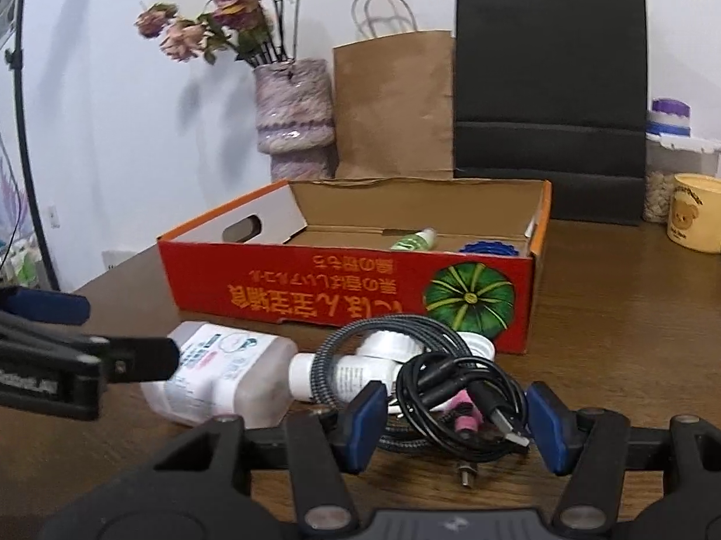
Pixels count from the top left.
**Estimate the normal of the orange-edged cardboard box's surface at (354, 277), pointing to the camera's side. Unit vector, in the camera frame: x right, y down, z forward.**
[-0.41, 0.44, -0.80]

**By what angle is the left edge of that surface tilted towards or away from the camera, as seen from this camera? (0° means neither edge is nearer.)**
away from the camera by 28°

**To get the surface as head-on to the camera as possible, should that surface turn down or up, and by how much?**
turn it up by 30°

